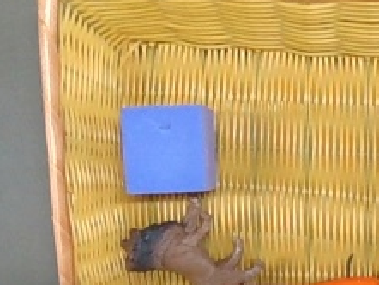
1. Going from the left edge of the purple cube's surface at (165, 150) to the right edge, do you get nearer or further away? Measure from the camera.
nearer
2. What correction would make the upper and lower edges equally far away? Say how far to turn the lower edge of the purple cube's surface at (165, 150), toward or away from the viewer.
turn it away from the viewer by 4°
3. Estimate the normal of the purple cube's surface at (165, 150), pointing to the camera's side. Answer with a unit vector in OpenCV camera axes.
(-0.15, -0.09, -0.99)
